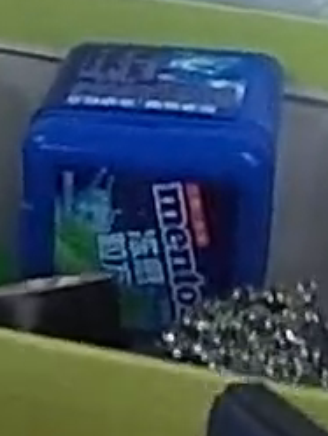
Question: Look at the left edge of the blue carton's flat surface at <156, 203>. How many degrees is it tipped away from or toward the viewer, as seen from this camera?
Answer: away from the viewer by 4°

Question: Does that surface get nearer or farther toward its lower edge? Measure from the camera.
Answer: farther

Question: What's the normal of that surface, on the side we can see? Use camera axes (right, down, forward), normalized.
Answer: (-0.06, 0.32, -0.95)

